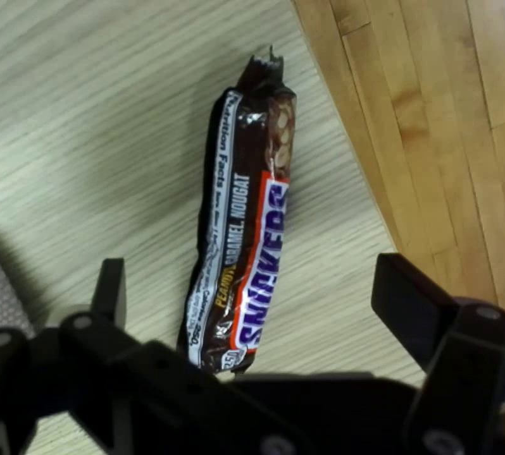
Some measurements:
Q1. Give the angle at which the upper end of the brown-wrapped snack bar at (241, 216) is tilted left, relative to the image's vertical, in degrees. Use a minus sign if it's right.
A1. -8

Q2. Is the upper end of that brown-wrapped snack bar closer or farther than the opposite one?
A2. closer

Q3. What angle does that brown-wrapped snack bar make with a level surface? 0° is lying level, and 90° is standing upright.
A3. 0°

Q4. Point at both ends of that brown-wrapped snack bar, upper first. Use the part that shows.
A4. (263, 54) and (220, 373)

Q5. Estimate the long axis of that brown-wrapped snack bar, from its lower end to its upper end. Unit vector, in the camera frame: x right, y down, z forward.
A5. [0.13, -0.93, -0.35]

